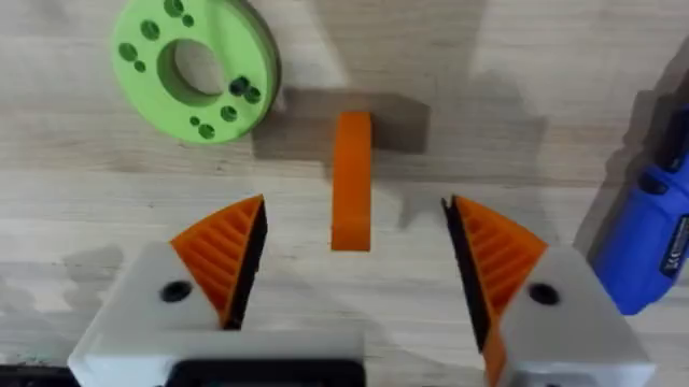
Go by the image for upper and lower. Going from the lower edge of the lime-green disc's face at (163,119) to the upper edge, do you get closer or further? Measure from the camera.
closer

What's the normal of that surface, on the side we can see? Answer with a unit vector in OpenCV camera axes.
[-0.05, 0.54, -0.84]

